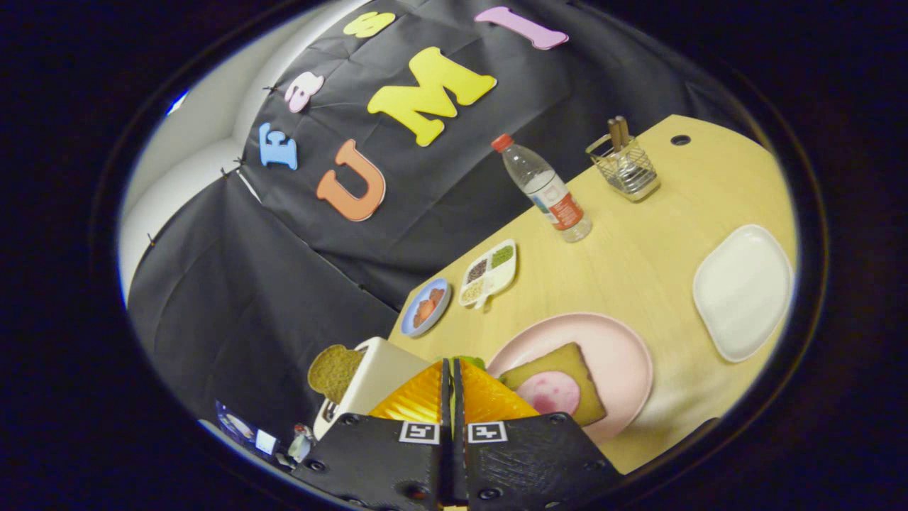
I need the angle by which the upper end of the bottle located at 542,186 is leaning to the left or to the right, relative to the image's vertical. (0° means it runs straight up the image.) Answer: 40 degrees left.
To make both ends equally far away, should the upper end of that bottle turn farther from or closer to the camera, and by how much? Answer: Turn it 12 degrees farther from the camera.
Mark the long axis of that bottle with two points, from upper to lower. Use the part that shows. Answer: 497,138 and 581,239
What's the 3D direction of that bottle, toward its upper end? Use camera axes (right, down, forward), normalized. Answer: x=-0.66, y=-0.72, z=-0.21
